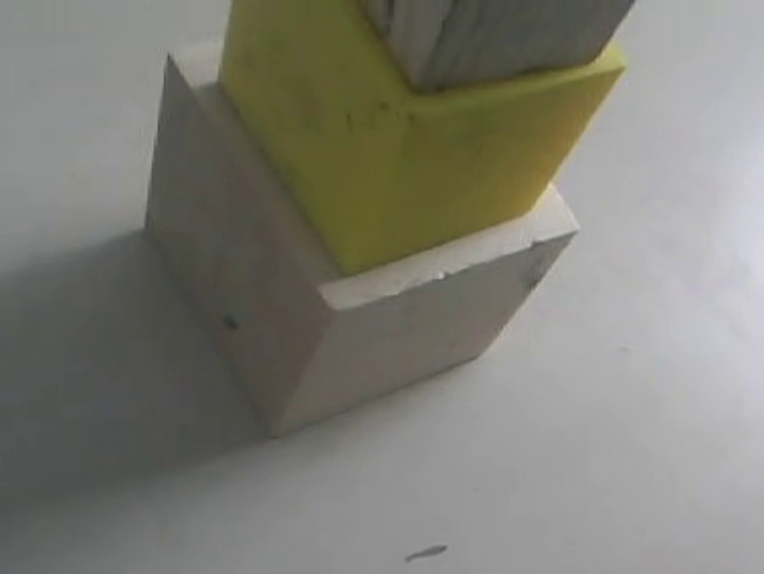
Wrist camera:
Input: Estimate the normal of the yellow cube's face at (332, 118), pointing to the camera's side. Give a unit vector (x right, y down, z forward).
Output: x=-0.82, y=0.33, z=-0.47
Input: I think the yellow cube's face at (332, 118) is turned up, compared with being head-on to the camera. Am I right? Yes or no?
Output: No
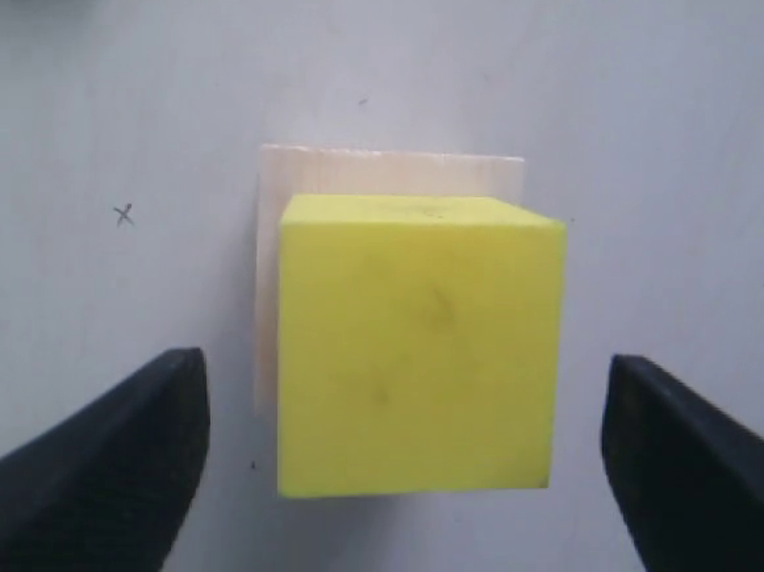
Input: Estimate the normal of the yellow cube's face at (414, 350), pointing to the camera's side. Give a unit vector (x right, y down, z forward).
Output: x=0.09, y=0.21, z=-0.97
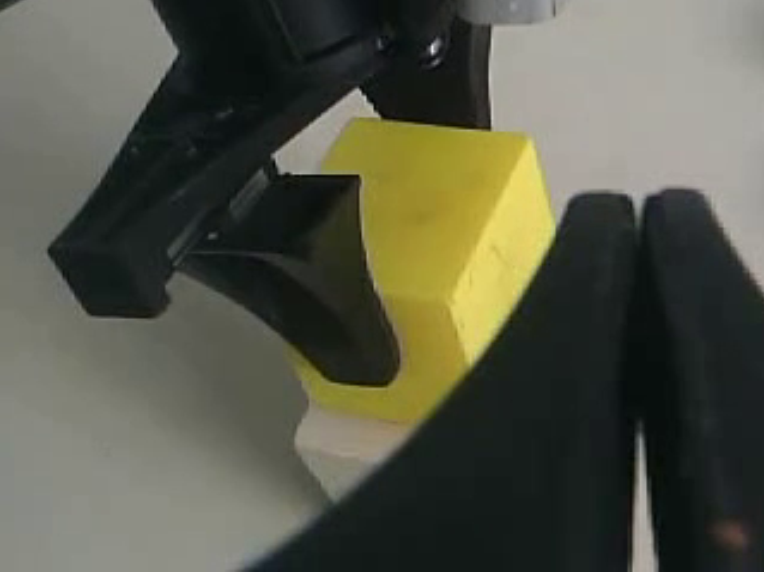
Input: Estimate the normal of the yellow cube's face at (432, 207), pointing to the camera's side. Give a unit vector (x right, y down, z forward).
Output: x=-0.27, y=-0.54, z=-0.80
